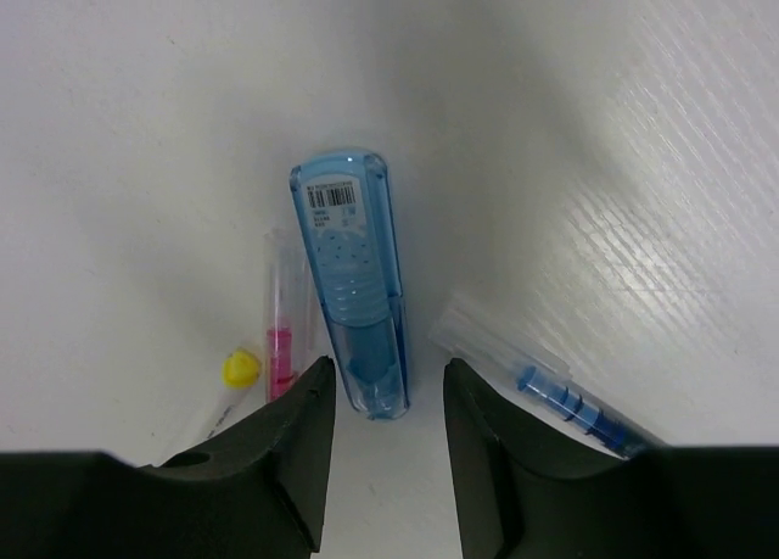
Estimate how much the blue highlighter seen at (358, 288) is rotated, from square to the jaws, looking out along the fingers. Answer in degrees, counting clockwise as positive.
-11
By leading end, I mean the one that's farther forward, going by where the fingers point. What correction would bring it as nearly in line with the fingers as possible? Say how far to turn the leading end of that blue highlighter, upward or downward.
Turn it down by 63°
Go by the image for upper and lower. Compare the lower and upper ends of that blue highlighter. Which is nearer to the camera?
Upper
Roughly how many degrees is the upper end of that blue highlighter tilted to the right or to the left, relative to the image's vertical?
Left by 12°
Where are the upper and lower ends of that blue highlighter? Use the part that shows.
(329, 153) and (386, 420)
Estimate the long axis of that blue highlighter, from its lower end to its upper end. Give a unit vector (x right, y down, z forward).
x=-0.17, y=-0.93, z=-0.33
